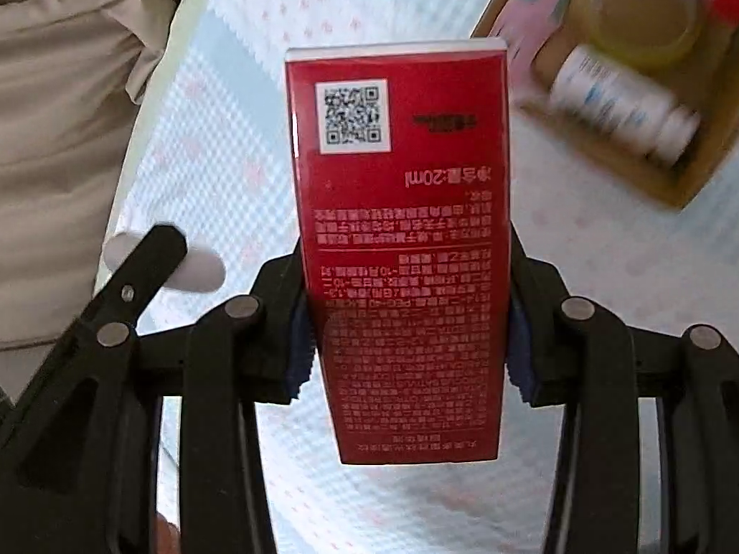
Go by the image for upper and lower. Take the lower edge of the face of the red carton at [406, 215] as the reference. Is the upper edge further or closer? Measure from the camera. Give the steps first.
Normal (right, down, forward): [-0.11, 0.46, -0.88]
Result: Closer.
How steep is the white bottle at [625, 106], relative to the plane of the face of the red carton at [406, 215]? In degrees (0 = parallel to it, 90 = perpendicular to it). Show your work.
Ends: left [561, 67]; right [687, 148]
Axis, right to left (right, down, forward): [-0.70, -0.66, 0.27]
Other normal: [-0.11, 0.46, -0.88]
Result: 28°.
